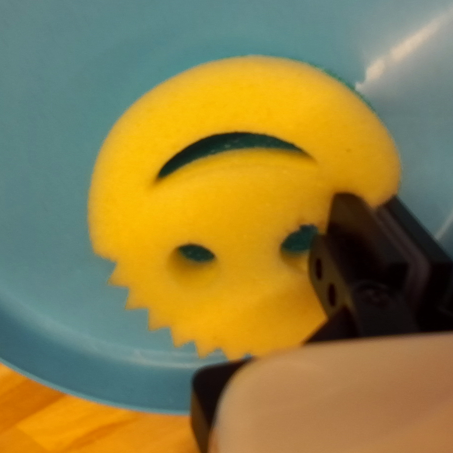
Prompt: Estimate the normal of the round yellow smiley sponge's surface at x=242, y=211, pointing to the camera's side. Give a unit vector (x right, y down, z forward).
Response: (0.01, 0.51, -0.86)

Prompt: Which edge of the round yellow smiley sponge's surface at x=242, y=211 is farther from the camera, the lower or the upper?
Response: The lower edge.

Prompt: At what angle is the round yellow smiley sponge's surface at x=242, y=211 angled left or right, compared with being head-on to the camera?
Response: Right by 2 deg.

